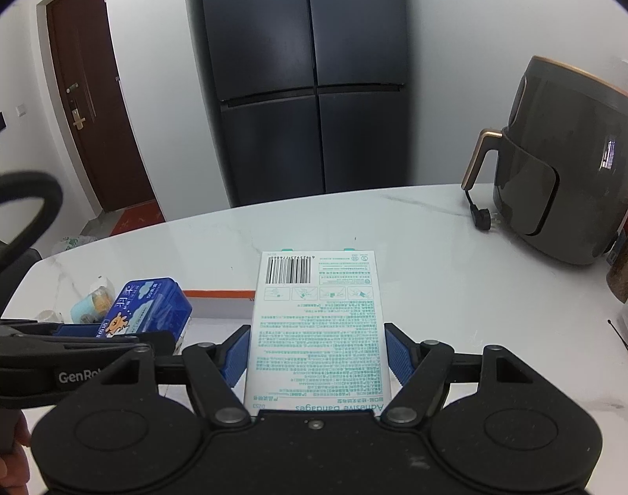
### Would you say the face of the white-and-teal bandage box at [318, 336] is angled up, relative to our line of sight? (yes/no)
Yes

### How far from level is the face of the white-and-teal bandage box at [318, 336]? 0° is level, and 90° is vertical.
10 degrees

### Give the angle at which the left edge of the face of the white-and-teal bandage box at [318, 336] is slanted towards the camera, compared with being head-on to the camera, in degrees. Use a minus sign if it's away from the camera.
0

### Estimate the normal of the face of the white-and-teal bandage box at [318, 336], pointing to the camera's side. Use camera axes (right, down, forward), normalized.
x=-0.01, y=-0.66, z=-0.75

